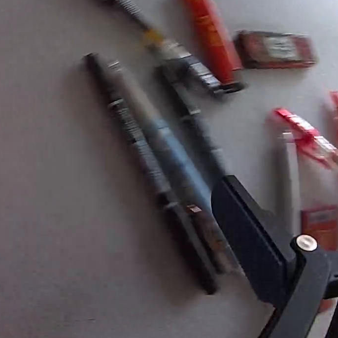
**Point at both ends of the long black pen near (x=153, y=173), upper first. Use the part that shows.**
(x=88, y=54) and (x=214, y=292)

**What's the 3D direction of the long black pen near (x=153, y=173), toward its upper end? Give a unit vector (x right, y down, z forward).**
x=-0.48, y=-0.88, z=0.01

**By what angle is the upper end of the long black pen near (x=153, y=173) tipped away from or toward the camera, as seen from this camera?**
2° away from the camera

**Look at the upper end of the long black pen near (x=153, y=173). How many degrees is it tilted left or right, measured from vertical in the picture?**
28° left

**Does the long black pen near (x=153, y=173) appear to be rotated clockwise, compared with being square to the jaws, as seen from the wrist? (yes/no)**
no

